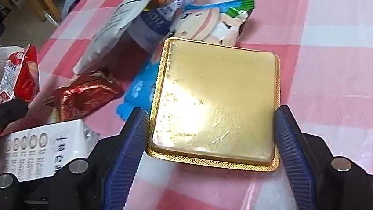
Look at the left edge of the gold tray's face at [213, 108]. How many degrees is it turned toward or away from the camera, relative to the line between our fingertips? toward the camera by 3 deg
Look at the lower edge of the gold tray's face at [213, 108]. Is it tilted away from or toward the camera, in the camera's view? toward the camera
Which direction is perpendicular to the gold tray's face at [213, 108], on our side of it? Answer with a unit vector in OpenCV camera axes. (-0.04, -0.26, -0.96)
